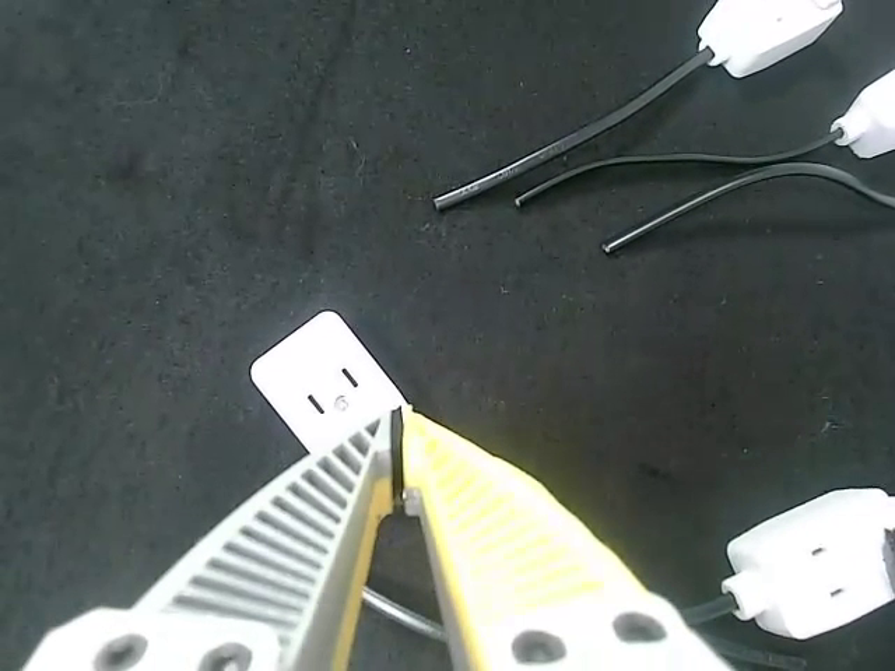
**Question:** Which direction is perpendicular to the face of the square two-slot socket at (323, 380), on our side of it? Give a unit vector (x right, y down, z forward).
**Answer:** x=0.07, y=-0.31, z=-0.95

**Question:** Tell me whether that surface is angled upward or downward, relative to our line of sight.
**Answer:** Up

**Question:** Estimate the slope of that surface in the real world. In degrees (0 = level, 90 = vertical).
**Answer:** 5 degrees

